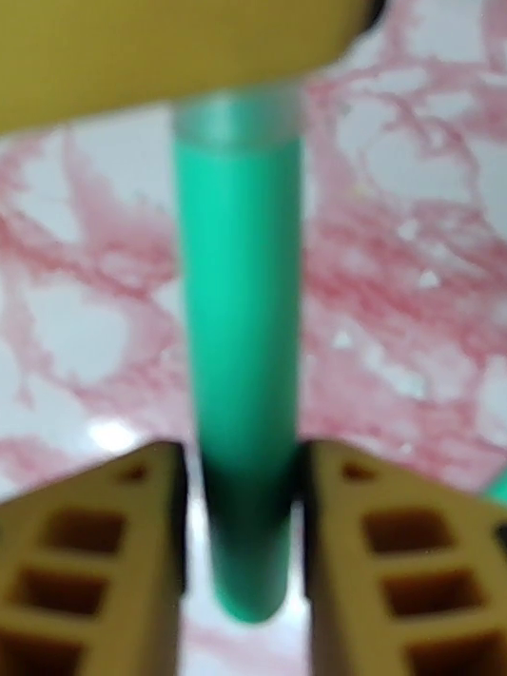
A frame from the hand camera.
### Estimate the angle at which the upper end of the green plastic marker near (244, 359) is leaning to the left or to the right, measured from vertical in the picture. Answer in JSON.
{"direction": "left", "degrees": 1}

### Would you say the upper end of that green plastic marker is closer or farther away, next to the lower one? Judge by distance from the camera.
Closer.

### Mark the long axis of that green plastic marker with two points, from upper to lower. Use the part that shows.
(239, 84) and (251, 622)

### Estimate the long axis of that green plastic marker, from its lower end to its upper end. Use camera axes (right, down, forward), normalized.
(-0.01, -0.88, -0.47)

